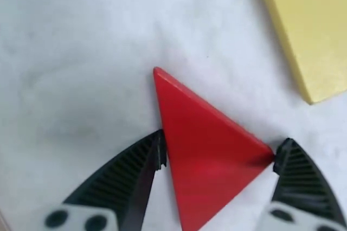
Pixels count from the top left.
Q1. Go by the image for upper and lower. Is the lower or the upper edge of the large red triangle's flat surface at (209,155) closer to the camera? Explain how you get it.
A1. Normal (right, down, forward): (-0.09, 0.45, -0.89)
Result: Upper.

